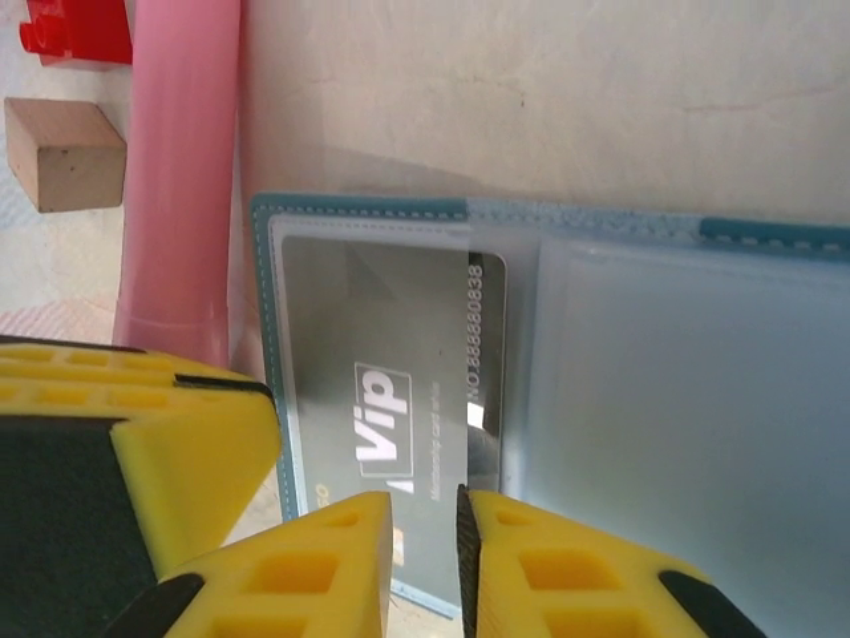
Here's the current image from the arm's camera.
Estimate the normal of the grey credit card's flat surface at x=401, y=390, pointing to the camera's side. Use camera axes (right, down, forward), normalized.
[-0.51, 0.27, -0.82]
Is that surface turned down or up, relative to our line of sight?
Down
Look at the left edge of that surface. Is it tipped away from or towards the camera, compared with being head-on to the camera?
Away from the camera
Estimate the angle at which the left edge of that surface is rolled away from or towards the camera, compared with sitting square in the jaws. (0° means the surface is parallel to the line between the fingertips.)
31 degrees away from the camera
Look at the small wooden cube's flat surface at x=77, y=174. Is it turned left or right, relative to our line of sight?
Right
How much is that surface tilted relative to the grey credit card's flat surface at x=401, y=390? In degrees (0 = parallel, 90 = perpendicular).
84 degrees
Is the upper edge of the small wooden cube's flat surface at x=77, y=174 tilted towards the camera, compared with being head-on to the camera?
Yes
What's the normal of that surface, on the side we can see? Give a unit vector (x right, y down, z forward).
[0.65, 0.69, -0.31]
